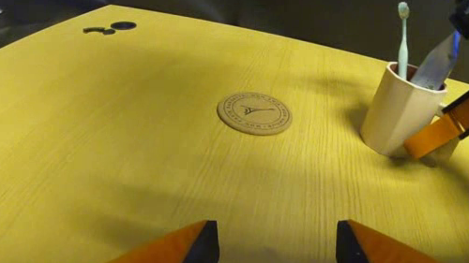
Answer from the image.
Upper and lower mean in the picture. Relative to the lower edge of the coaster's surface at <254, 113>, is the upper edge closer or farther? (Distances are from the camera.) farther
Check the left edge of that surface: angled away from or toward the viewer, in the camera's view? toward
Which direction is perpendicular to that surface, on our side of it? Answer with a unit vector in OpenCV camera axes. x=0.13, y=-0.78, z=-0.62
